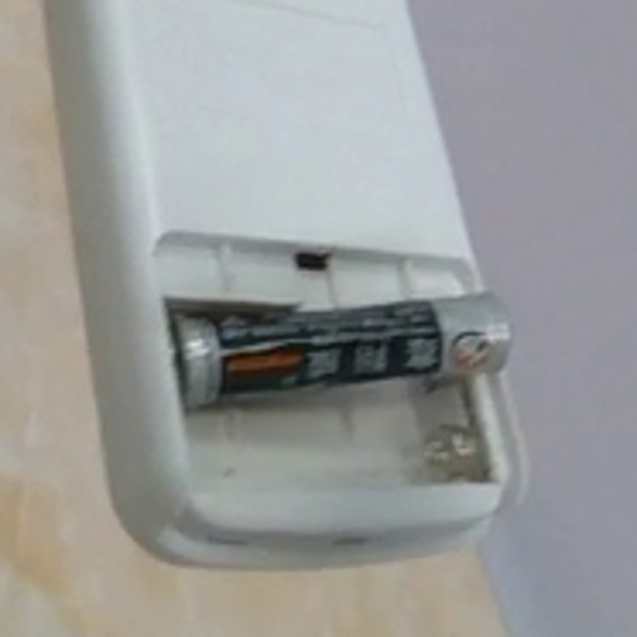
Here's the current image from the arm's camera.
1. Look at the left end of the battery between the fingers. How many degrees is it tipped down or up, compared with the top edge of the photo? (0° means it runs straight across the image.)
down by 5°
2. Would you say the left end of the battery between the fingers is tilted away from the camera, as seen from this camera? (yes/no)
no
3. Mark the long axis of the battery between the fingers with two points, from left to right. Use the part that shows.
(176, 364) and (510, 333)
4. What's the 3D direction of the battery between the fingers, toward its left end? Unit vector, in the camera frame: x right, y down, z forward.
x=-0.85, y=0.07, z=-0.52
